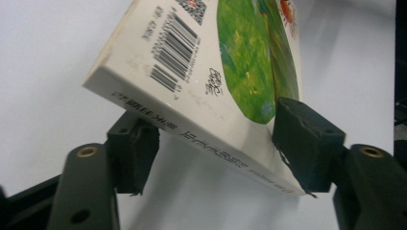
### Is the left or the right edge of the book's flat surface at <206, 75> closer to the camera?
left

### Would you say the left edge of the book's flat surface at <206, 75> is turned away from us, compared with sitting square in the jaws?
no

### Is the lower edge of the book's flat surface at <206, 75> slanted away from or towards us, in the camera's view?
towards

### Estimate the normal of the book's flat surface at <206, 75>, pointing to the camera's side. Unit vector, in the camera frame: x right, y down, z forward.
[0.65, -0.19, -0.74]

